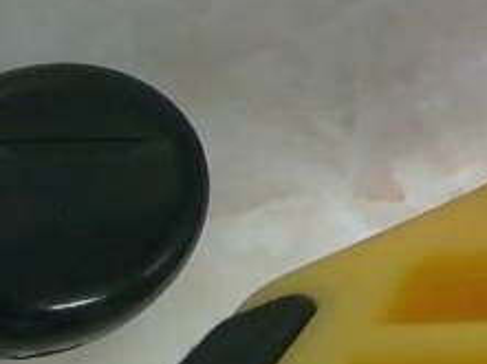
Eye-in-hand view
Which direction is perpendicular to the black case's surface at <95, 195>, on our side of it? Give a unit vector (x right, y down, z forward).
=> [0.40, -0.32, -0.86]
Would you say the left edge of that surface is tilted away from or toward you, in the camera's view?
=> Toward me
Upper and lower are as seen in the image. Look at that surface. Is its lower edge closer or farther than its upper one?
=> Closer
